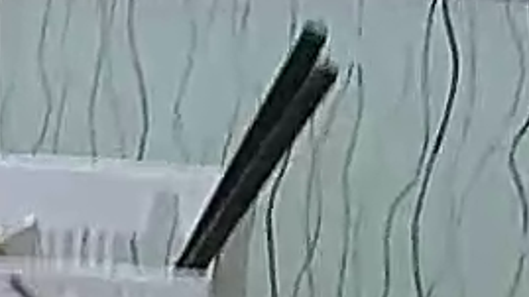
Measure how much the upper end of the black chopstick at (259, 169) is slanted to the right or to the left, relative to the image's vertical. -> right by 36°
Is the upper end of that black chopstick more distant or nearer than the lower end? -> nearer
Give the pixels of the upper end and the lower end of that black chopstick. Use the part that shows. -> (334, 67) and (184, 273)
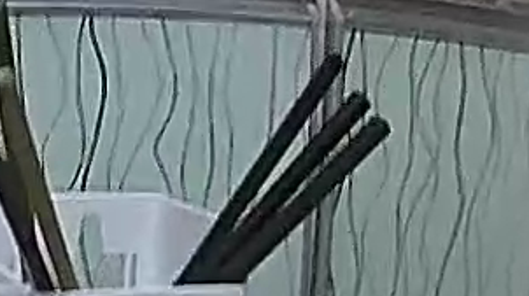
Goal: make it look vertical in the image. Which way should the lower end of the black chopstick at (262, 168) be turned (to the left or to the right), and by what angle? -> turn it right by 34°
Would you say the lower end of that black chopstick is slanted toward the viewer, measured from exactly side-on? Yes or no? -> no
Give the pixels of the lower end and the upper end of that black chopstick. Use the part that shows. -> (183, 285) and (339, 51)
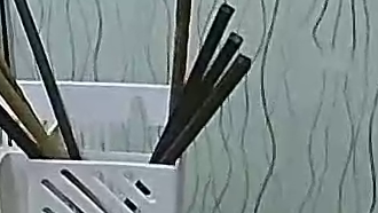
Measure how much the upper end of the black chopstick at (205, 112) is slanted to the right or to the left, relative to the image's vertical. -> right by 38°
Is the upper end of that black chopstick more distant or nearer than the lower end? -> nearer
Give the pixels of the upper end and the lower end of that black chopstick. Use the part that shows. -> (248, 55) and (161, 168)
